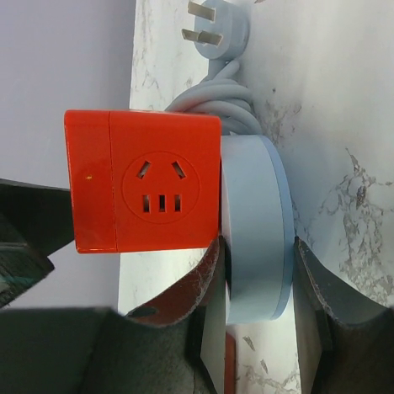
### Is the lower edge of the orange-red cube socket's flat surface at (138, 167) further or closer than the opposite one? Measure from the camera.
further

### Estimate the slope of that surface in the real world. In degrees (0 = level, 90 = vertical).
72 deg

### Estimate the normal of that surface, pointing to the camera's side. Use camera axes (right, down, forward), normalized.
(0.11, 0.24, -0.96)

